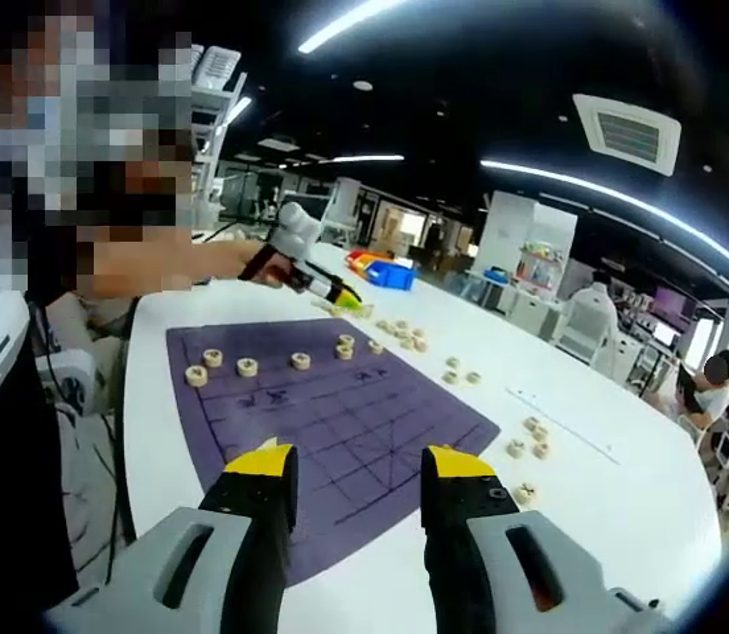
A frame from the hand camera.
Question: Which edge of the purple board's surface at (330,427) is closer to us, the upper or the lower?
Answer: lower

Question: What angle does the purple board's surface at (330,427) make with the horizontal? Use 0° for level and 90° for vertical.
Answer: 0°

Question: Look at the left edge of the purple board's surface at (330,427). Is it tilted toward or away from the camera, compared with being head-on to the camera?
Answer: toward

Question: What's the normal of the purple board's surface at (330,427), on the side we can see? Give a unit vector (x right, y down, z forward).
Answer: x=0.25, y=-0.91, z=-0.33

